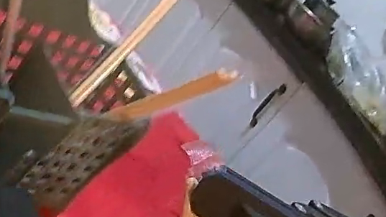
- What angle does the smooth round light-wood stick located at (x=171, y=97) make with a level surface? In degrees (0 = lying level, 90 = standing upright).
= 64°
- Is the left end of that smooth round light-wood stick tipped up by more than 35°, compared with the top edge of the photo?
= No
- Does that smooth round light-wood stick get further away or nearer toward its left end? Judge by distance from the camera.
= Further away
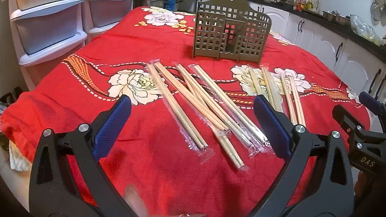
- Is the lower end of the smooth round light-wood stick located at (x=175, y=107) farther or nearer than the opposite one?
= Nearer
